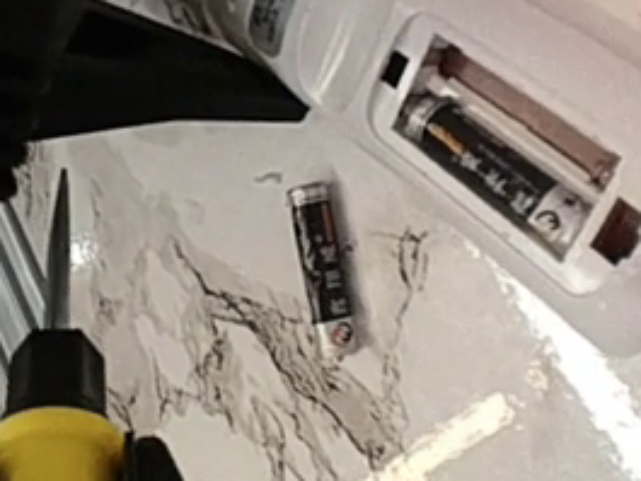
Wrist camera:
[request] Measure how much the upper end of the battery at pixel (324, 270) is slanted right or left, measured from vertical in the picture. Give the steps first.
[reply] Ends: upper (306, 184); lower (341, 356)
Result: 11 degrees left.
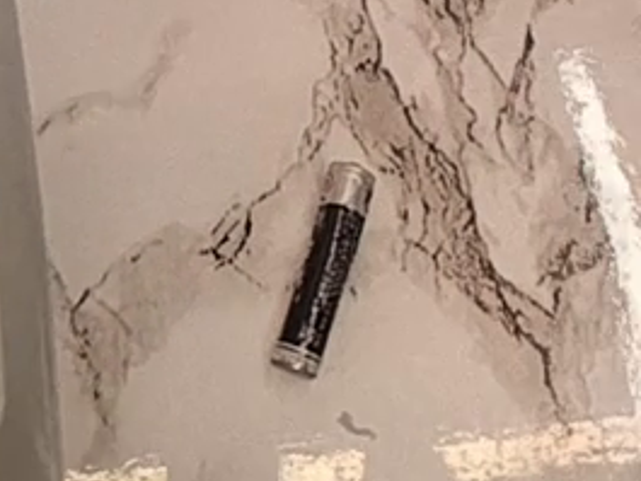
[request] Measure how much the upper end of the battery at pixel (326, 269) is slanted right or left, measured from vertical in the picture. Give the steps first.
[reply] Ends: upper (354, 164); lower (293, 372)
Result: 16 degrees right.
